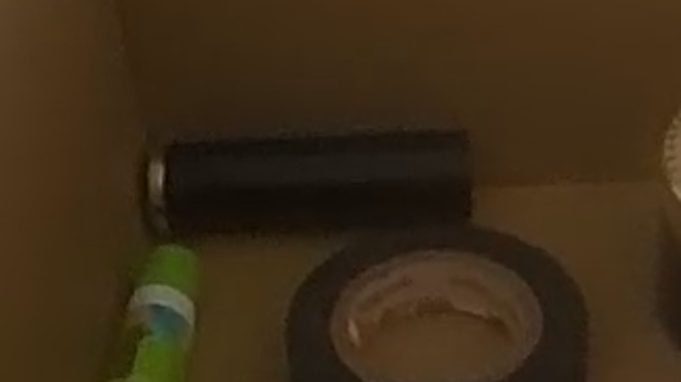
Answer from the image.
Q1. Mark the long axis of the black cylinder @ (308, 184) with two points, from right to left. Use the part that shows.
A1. (474, 180) and (142, 188)

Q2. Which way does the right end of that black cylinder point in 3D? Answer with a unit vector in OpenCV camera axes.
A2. (1.00, -0.02, -0.07)

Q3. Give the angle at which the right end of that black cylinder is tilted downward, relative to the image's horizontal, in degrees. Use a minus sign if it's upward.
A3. -1

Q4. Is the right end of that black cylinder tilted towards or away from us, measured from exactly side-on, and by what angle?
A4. 5 degrees towards

